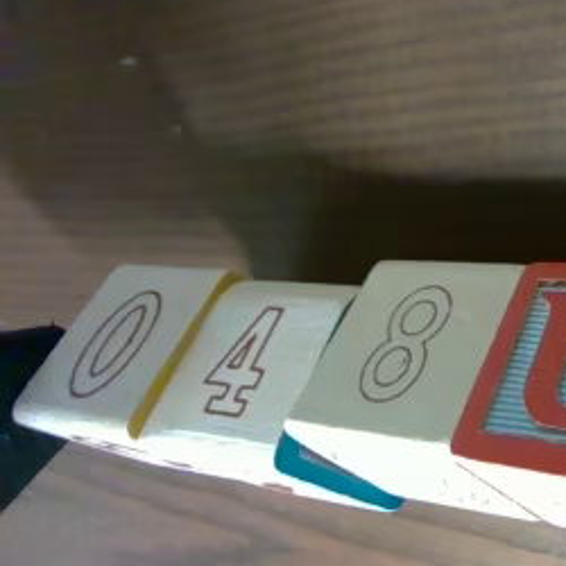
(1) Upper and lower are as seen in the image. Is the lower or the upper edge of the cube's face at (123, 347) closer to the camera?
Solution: Lower
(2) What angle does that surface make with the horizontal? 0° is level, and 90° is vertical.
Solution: 48 deg
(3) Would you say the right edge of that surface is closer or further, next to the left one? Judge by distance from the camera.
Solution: Closer
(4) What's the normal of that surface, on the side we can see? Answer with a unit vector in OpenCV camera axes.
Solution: [-0.65, -0.42, -0.64]
